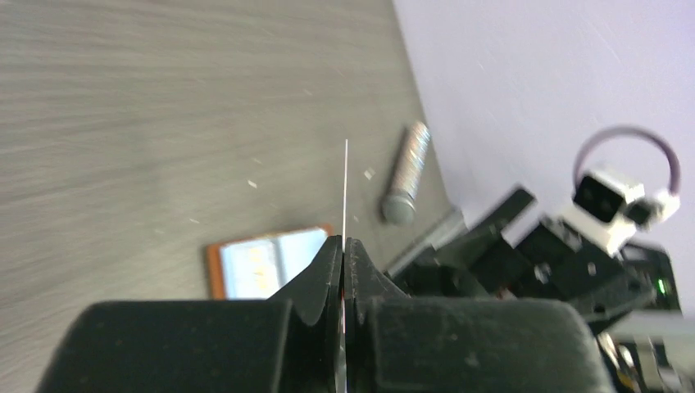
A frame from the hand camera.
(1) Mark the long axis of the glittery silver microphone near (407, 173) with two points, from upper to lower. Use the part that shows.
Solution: (421, 122) and (394, 223)
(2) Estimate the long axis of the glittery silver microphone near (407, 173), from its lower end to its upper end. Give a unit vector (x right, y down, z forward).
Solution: x=0.29, y=-0.71, z=0.64
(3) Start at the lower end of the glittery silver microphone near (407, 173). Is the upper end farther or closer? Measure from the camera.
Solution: farther
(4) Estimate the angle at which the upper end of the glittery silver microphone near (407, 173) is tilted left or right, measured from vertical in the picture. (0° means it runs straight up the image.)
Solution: right by 15°
